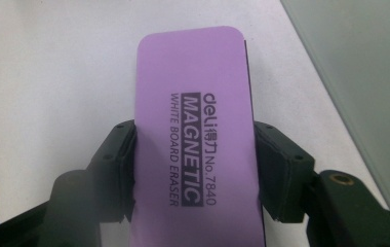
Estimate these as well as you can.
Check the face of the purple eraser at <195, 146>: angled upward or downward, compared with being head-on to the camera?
Up.

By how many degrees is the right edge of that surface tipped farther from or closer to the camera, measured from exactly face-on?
4° closer.

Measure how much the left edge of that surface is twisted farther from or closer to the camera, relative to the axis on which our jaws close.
11° farther.

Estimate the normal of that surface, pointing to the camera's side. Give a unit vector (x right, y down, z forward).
[-0.08, -0.25, -0.97]

